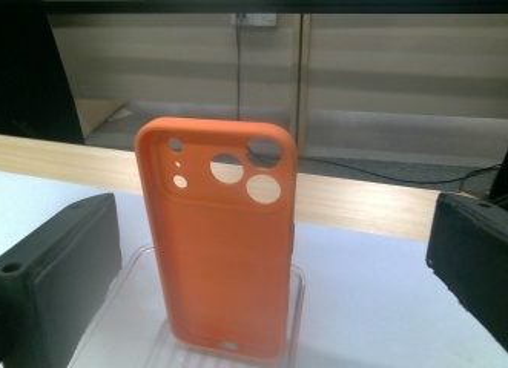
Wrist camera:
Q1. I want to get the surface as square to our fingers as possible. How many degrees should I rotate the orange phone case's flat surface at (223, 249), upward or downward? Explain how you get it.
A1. Normal (right, down, forward): (-0.18, 0.45, -0.88)
Fingers: (-0.03, -0.31, 0.95)
Result: Turn it 9 degrees upward

